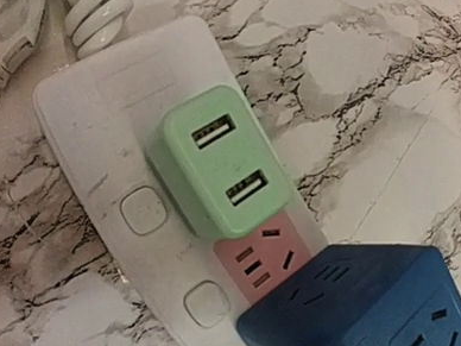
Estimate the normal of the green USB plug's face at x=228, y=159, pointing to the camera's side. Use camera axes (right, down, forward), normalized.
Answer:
[0.30, -0.10, -0.95]
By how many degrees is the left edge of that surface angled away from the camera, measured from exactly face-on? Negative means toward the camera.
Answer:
-17
